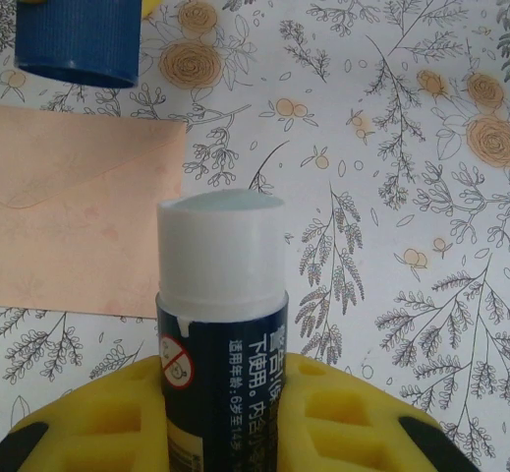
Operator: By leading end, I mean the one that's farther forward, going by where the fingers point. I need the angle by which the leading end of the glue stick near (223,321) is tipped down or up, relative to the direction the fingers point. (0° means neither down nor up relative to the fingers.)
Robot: Up by 73 degrees
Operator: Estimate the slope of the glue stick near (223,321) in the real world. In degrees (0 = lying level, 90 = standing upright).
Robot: 28 degrees
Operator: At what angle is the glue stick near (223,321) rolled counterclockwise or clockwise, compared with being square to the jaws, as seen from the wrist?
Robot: Clockwise by 3 degrees
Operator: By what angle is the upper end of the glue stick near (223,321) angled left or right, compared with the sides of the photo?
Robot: Right by 2 degrees
